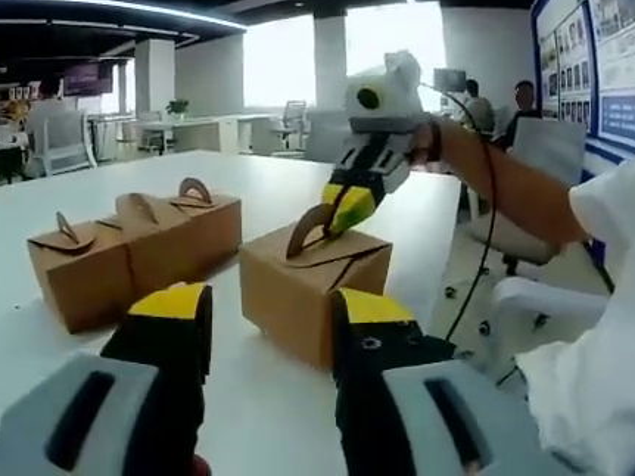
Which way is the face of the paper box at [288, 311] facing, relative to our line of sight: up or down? Down.
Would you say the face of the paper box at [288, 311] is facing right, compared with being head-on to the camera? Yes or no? No.
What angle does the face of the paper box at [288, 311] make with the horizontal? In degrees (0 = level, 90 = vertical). 87°.
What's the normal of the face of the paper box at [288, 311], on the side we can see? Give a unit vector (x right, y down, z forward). (-0.60, 0.37, -0.71)
